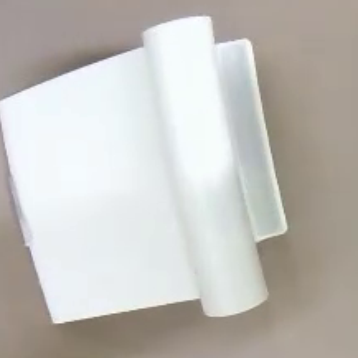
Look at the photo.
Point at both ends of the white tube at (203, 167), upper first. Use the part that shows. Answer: (177, 20) and (239, 312)
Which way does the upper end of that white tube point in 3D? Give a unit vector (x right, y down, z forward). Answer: (-0.24, -0.97, -0.08)
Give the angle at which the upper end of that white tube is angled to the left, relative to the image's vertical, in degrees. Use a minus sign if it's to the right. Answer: 12
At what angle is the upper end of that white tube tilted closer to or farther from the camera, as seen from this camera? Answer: 5° closer to the camera
